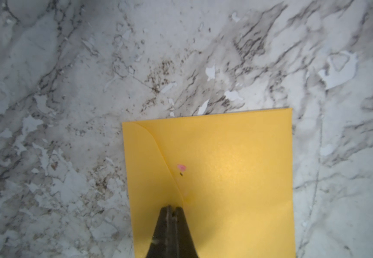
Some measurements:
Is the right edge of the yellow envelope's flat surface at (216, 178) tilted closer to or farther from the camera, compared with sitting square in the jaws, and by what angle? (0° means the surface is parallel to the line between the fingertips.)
0°
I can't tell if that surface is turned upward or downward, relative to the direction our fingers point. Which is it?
Up
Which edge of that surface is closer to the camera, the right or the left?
Left
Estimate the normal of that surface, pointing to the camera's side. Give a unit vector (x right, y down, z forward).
x=0.12, y=0.06, z=-0.99
